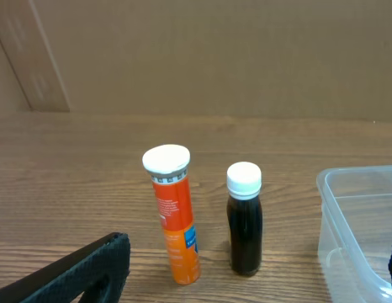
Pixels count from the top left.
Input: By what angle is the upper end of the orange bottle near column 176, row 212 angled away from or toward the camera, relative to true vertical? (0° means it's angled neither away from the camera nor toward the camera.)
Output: 1 degree toward
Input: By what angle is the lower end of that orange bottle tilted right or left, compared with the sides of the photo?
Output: 9 degrees right
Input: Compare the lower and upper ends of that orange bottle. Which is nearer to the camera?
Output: Upper
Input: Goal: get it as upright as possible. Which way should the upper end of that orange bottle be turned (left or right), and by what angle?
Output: Turn it 1 degree left
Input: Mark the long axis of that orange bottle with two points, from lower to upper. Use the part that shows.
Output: column 187, row 284 and column 165, row 144
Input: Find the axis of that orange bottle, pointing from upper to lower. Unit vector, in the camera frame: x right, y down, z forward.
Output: x=0.08, y=0.86, z=0.51
